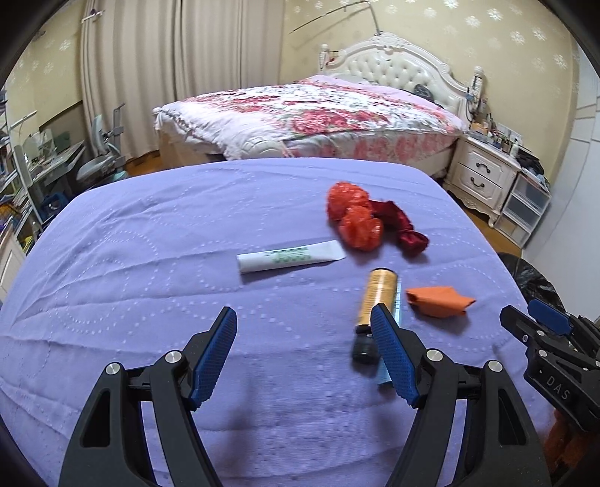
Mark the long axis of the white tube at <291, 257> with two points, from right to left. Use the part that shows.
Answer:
<345, 248> and <237, 265>
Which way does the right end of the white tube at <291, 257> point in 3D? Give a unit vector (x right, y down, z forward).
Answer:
x=0.93, y=-0.13, z=0.35
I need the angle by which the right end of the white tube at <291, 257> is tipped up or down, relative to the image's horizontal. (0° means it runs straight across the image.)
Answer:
up by 9°
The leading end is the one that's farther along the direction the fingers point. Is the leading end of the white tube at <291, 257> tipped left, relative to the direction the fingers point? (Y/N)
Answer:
N
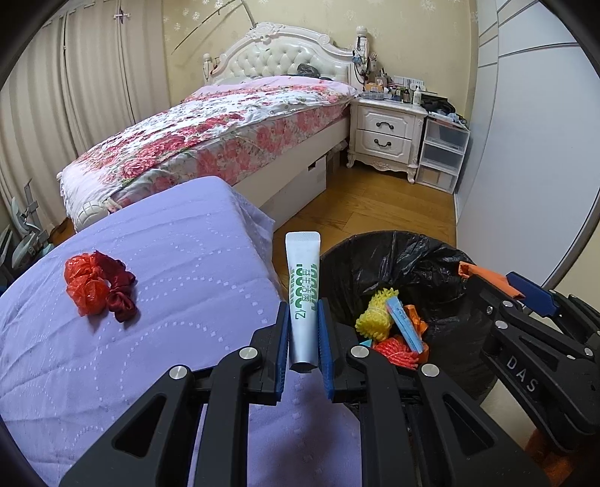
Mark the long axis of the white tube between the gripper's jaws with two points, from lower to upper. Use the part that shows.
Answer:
<303, 372> and <304, 231>
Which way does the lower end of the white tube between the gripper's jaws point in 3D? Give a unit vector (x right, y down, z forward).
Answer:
x=-0.01, y=0.74, z=-0.67
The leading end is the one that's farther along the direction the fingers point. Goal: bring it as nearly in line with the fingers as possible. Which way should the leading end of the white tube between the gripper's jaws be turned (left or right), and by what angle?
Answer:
0°
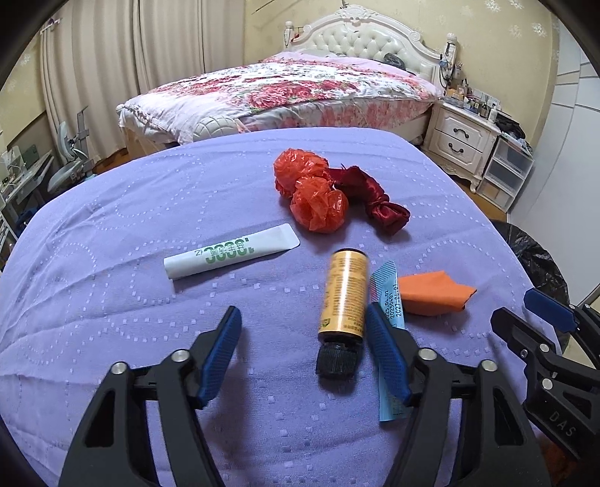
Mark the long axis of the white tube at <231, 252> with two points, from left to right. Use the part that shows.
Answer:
<165, 272> and <297, 232>
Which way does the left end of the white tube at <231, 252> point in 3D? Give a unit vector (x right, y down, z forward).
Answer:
x=-0.88, y=0.26, z=-0.40
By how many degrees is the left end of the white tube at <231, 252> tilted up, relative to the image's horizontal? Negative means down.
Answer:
-17
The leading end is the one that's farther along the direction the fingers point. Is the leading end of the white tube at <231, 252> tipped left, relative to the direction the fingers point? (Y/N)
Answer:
N
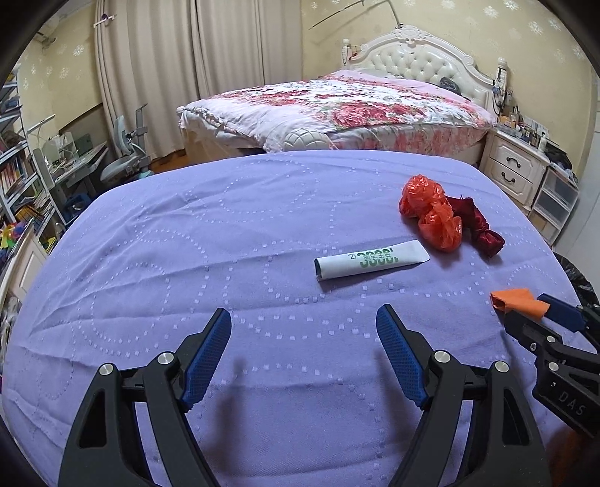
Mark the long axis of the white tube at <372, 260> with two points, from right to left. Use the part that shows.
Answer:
<428, 248> and <315, 271>
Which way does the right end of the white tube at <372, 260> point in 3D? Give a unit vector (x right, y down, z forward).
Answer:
x=0.96, y=-0.14, z=0.24
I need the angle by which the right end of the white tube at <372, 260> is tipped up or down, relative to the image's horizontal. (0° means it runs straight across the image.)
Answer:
up by 12°
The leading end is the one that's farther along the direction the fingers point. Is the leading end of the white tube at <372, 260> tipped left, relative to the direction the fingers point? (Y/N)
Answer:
N
